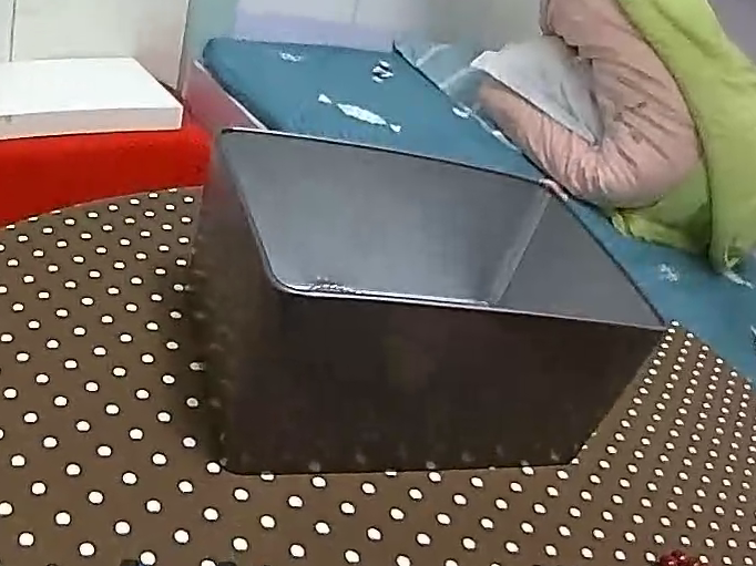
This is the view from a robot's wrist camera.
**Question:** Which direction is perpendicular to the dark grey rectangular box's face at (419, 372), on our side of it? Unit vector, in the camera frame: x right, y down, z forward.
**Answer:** [0.31, 0.61, -0.73]

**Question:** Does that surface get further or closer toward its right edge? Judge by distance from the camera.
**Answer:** Further

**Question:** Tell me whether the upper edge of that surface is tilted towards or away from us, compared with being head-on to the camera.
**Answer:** Towards

